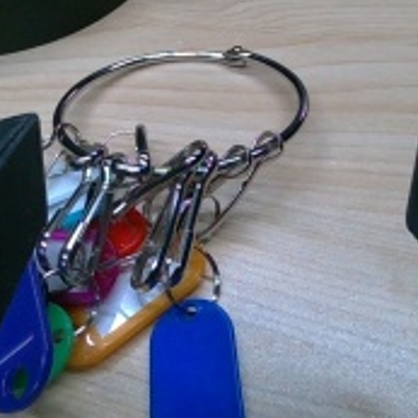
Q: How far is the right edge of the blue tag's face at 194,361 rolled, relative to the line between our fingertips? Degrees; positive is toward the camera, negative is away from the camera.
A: 11
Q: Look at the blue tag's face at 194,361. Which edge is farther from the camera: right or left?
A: Left
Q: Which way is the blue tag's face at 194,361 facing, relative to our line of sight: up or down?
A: Up
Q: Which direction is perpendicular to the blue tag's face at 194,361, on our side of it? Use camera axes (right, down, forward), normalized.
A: x=-0.15, y=-0.59, z=-0.79
